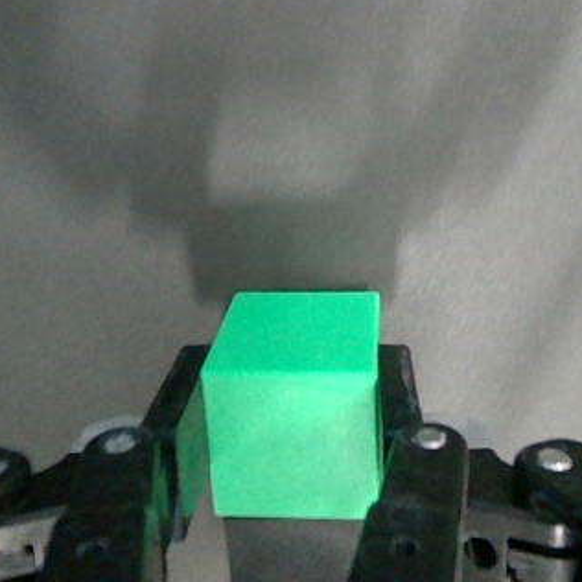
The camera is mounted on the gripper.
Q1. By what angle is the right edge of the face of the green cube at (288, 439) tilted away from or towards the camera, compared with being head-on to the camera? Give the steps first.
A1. Normal (right, down, forward): (-0.14, 0.39, -0.91)
Result: 10° towards.

